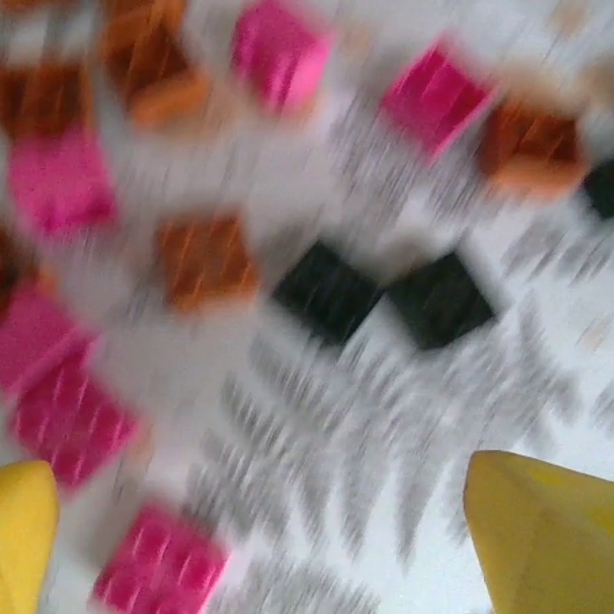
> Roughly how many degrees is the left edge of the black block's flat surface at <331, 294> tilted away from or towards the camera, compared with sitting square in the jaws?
Towards by 6 degrees
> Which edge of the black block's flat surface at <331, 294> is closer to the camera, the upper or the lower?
Lower
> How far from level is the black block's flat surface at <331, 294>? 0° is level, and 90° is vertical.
1 degree
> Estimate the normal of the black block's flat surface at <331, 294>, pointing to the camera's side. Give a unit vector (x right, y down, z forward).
(0.19, -0.21, -0.96)
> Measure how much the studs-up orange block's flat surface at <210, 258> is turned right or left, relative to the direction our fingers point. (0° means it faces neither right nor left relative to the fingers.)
Right by 5 degrees
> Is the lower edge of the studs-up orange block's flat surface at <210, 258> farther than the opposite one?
No
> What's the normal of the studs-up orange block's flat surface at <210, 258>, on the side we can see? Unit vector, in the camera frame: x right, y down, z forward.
(0.16, -0.15, -0.98)
